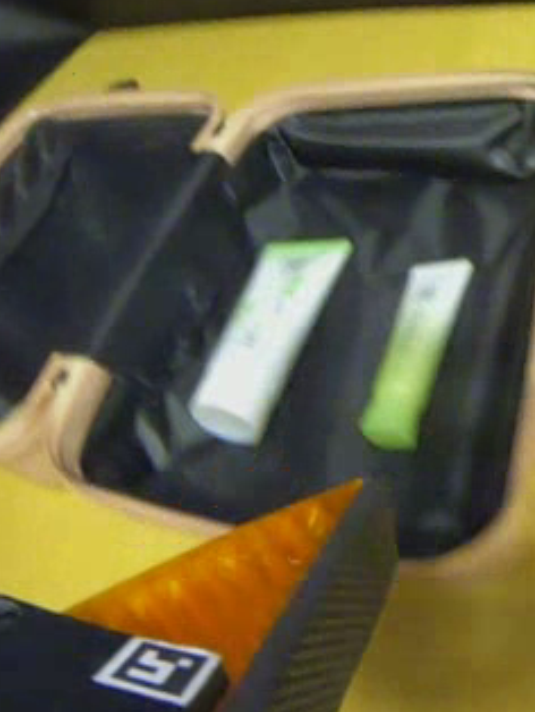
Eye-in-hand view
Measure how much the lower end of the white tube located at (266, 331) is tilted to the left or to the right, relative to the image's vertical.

To the left by 28 degrees.

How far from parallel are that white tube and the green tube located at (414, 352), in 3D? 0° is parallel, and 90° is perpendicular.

5 degrees.

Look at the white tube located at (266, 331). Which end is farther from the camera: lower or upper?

The upper end.

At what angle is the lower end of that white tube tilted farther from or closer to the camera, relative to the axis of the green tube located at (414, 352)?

Closer to the camera by 5 degrees.

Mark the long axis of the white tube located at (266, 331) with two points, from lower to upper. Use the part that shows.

(214, 433) and (322, 229)

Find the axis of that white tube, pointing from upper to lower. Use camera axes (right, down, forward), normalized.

x=-0.38, y=0.80, z=-0.47

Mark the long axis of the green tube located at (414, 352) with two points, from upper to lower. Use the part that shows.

(448, 256) and (381, 448)

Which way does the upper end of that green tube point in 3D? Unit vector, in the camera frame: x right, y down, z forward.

x=0.37, y=-0.84, z=0.40

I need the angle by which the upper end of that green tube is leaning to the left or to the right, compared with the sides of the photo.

To the right by 19 degrees.

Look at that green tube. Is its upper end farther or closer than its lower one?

Farther.

